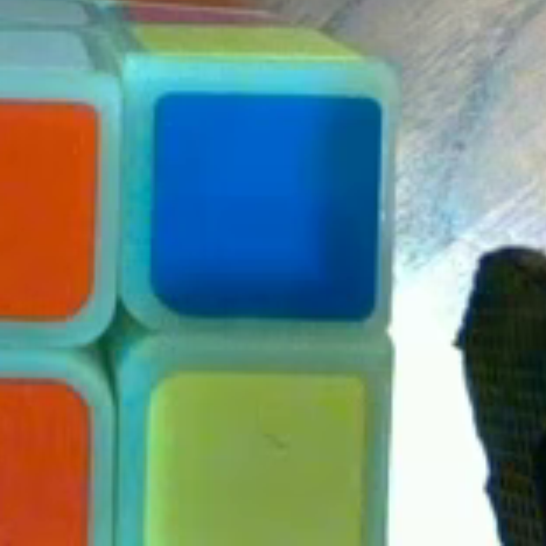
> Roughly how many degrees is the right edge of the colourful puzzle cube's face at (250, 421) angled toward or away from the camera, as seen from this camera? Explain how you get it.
Normal (right, down, forward): (0.24, 0.39, -0.89)
Result: Away by 14 degrees
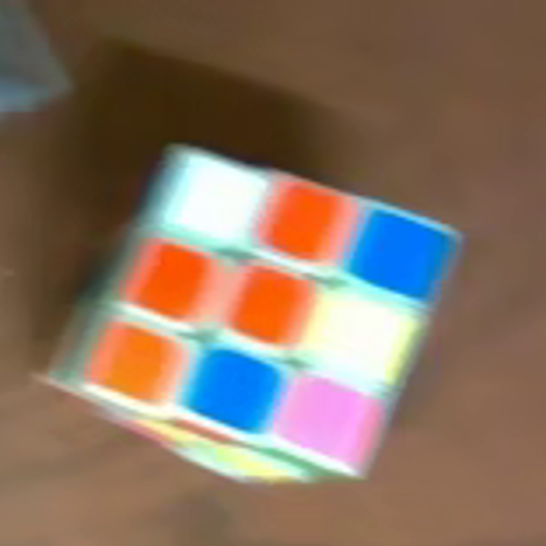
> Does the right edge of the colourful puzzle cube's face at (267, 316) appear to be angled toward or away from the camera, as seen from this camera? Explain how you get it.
Normal (right, down, forward): (0.35, -0.12, -0.93)
Result: Away
